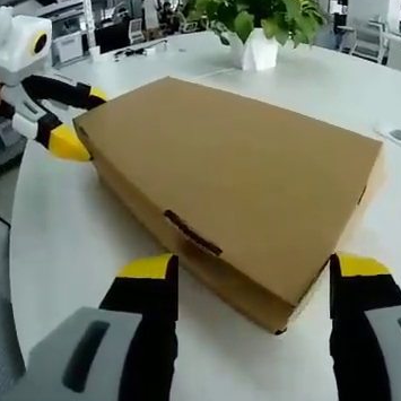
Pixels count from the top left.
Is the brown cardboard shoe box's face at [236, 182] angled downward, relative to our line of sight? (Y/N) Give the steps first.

Normal (right, down, forward): [-0.17, -0.68, -0.71]
Result: N

